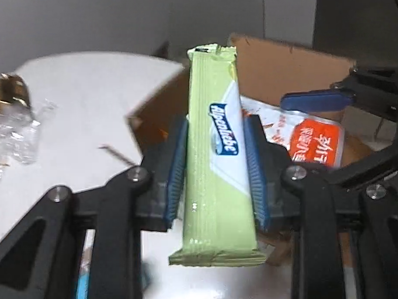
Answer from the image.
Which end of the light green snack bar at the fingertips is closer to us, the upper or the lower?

Lower

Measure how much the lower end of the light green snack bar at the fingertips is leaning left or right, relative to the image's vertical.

Right by 2°

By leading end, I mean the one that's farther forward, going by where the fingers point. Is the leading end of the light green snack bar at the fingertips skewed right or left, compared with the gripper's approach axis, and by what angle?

Left by 2°

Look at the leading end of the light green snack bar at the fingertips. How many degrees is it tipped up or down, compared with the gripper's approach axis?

Up by 26°

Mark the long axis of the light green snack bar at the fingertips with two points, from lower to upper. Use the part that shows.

(219,268) and (211,44)

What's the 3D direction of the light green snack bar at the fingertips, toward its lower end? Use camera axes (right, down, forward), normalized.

[-0.01, 0.88, -0.47]

